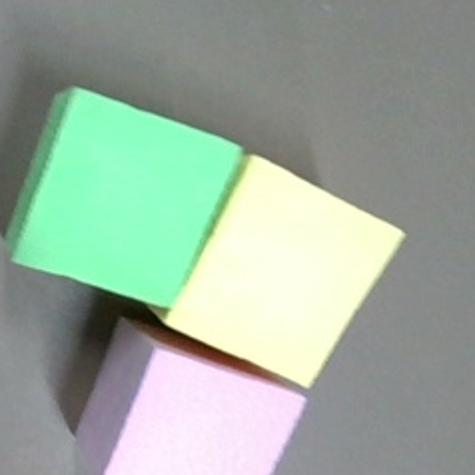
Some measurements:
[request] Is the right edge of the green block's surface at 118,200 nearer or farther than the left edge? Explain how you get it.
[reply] Normal (right, down, forward): x=0.33, y=0.14, z=-0.93
Result: farther
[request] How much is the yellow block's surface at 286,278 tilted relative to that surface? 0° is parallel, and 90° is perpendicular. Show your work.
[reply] Normal (right, down, forward): x=0.30, y=0.13, z=-0.94
Other normal: x=0.33, y=0.14, z=-0.93
Result: 2°
